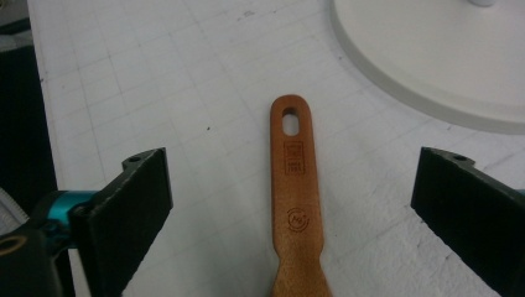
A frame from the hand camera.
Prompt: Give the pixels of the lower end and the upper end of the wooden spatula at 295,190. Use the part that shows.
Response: 301,296 and 289,95

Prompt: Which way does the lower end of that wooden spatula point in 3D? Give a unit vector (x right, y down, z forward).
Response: (0.00, 0.88, -0.48)

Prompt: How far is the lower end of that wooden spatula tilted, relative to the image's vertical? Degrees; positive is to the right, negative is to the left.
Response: 3

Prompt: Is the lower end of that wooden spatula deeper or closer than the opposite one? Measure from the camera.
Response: Closer

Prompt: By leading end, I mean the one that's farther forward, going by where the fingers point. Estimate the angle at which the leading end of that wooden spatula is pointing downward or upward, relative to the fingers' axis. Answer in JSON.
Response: {"direction": "up", "degrees": 43}

